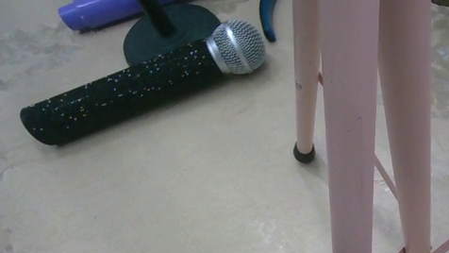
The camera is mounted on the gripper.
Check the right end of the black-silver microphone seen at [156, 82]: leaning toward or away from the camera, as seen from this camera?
Toward
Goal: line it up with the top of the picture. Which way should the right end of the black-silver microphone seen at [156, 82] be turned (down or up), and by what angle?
Turn it 22° down
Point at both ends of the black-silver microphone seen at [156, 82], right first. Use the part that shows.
[261, 38] and [30, 134]
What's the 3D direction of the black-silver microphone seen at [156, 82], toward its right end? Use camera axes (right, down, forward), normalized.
x=0.88, y=-0.43, z=-0.19
